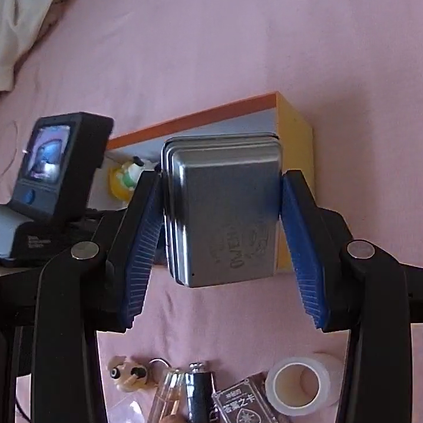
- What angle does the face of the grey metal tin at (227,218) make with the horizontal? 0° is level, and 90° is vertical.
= 57 degrees
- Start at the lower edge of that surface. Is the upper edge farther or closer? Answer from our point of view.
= Closer
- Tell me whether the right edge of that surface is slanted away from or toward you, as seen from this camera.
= Away from me
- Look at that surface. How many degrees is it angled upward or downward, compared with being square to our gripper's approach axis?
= Upward by 10 degrees
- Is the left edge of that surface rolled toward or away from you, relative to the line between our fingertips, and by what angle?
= Toward me by 7 degrees
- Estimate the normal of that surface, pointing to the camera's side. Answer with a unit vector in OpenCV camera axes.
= (0.10, 0.41, -0.91)
